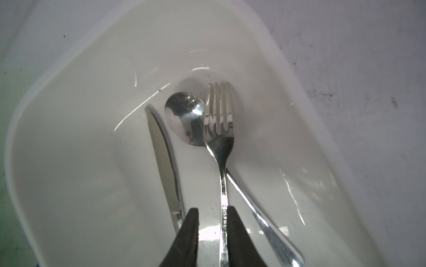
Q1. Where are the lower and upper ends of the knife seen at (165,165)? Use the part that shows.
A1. (181,230) and (151,105)

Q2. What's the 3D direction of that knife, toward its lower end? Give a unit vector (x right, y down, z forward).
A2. (0.24, 0.97, 0.07)

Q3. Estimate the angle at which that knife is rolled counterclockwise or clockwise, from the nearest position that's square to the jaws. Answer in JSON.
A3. {"direction": "CCW", "degrees": 15}

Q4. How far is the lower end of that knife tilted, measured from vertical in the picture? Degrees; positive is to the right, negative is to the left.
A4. 14

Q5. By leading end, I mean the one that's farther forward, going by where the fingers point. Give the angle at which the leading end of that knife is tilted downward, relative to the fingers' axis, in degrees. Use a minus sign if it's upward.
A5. -65

